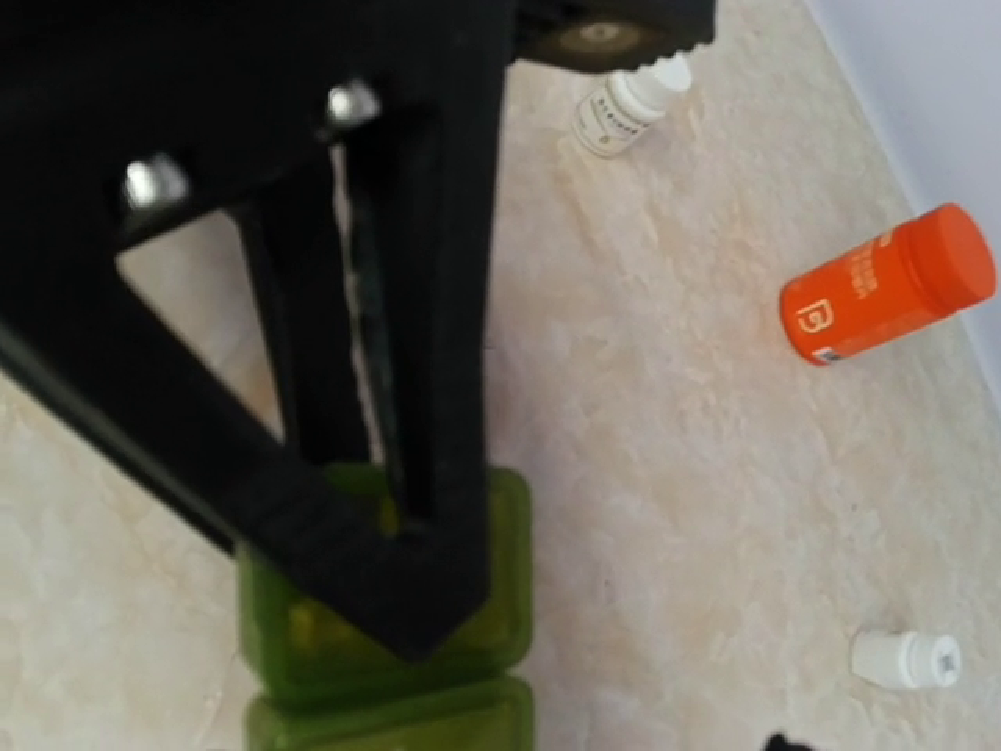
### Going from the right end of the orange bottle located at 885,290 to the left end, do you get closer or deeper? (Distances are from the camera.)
deeper

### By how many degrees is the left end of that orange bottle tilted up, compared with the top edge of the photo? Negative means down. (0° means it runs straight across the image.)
-28

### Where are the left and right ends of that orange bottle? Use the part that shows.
790,341 and 983,237

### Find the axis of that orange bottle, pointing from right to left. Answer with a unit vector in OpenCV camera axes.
x=-0.47, y=0.35, z=0.81

